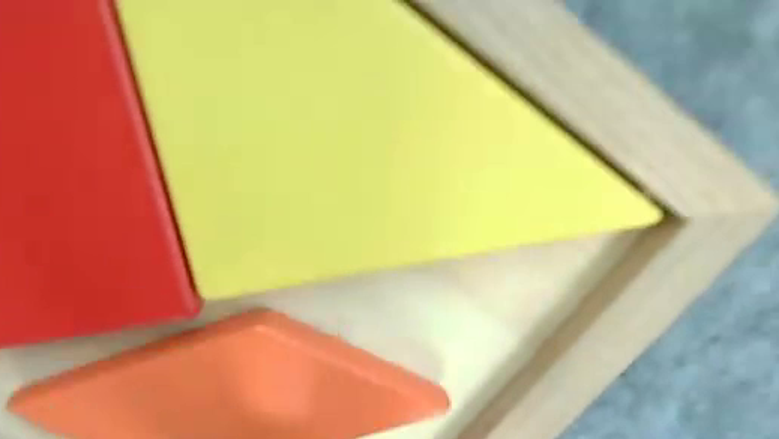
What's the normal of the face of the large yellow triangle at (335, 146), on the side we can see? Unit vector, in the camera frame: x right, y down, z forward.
[0.04, 0.21, -0.98]

